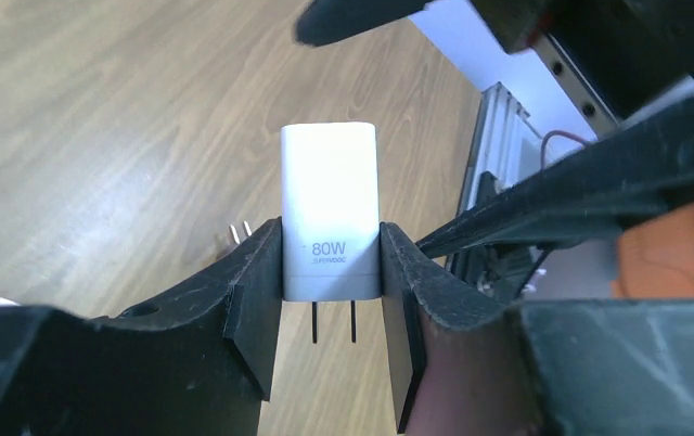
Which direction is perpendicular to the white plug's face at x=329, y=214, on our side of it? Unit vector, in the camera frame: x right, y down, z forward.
[0.02, -0.07, -1.00]
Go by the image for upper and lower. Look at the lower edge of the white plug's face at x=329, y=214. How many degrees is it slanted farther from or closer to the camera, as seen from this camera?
4 degrees closer to the camera
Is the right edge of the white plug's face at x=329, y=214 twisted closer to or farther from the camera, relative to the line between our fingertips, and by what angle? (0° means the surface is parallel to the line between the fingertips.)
2 degrees farther from the camera
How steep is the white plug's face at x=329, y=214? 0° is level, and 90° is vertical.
39 degrees
